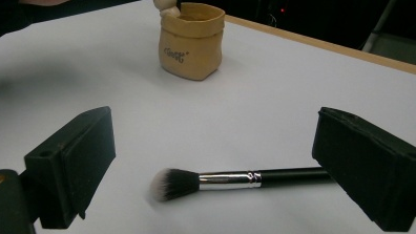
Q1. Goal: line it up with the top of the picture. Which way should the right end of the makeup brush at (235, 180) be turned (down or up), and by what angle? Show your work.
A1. Ends: right (329, 173); left (150, 186)
Result: turn it 4° down

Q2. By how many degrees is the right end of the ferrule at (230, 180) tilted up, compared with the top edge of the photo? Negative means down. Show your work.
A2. Ends: right (261, 178); left (199, 182)
Result: 3

